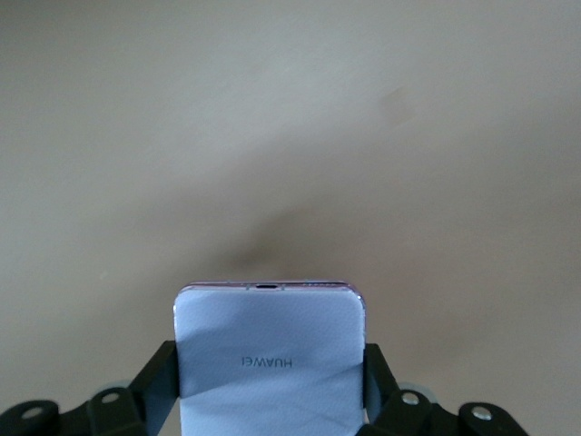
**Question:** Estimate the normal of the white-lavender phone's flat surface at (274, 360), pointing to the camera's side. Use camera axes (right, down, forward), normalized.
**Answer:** [-0.08, 0.04, -1.00]

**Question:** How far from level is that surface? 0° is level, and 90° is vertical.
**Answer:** 14°

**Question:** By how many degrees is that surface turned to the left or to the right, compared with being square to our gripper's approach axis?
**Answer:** 4° left

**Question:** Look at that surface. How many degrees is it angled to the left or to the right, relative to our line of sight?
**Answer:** 8° left

